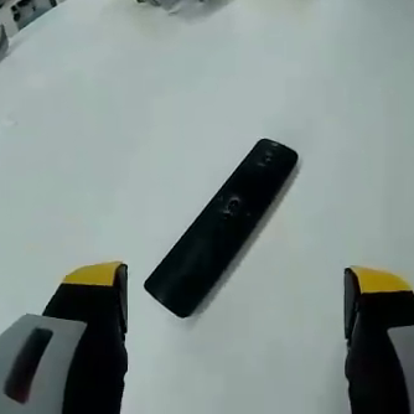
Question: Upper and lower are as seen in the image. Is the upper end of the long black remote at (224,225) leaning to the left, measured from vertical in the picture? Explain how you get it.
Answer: Ends: upper (284,144); lower (161,303)
Result: no

